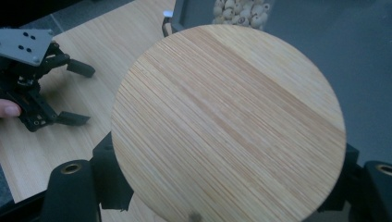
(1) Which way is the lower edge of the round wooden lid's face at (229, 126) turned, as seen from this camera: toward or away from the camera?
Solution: Toward.
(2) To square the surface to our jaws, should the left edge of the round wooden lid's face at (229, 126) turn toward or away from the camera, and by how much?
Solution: Turn it 2 degrees toward the camera.
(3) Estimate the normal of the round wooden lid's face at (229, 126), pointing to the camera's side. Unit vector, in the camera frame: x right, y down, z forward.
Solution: [-0.03, -0.31, -0.95]
